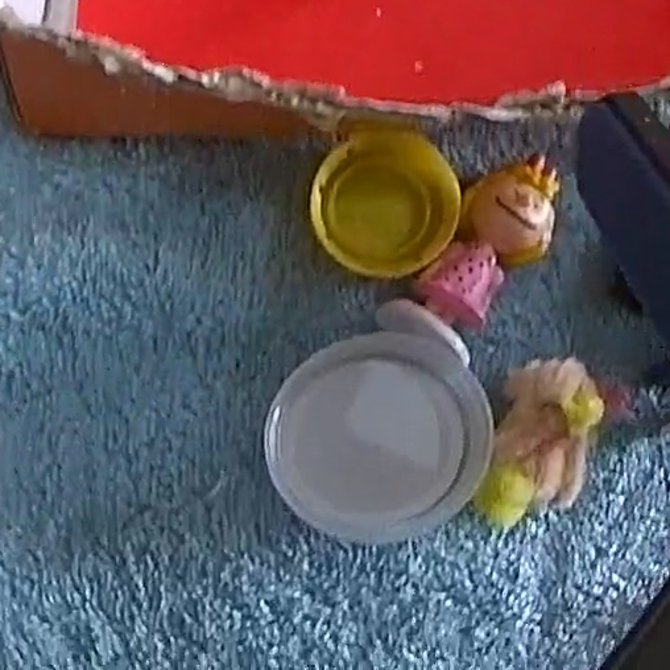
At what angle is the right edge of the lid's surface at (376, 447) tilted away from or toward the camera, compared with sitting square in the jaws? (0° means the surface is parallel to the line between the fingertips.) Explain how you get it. Normal (right, down, forward): x=0.05, y=-0.21, z=-0.98
Line between the fingertips: x=0.99, y=-0.03, z=0.12
Result: 3 deg toward
